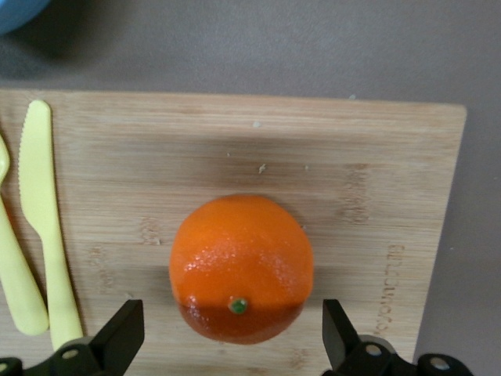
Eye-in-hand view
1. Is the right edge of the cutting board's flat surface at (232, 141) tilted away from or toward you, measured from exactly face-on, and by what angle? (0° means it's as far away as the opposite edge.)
5° toward.
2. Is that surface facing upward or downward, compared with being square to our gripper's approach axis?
Down.
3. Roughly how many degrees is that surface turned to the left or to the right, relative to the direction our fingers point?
1° left.
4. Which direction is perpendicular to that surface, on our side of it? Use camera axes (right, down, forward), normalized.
[-0.03, 0.26, -0.96]
